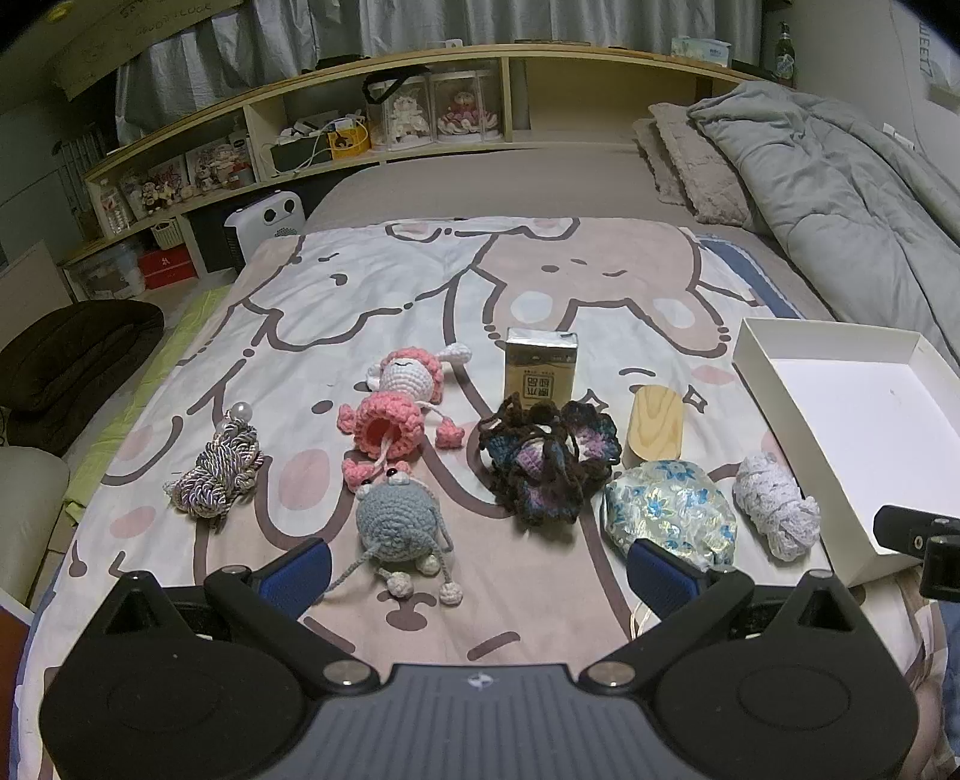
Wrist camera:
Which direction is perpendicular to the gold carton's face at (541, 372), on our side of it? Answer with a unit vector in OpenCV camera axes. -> x=-0.13, y=0.53, z=-0.84
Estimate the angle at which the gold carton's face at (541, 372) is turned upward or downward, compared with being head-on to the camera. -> down by 30 deg
